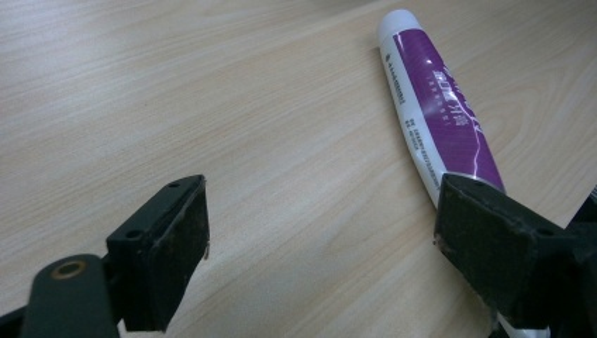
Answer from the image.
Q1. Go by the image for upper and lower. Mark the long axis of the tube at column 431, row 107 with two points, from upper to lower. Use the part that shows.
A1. column 387, row 14 and column 475, row 201

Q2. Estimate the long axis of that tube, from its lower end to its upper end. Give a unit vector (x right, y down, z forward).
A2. (-0.15, -0.86, 0.48)

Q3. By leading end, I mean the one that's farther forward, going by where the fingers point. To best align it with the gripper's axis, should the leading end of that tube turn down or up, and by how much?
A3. turn it down by 43°

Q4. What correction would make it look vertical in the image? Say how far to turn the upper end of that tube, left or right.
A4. turn it right by 25°

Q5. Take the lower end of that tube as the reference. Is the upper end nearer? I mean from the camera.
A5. nope

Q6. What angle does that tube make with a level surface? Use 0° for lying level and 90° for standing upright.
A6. 3°

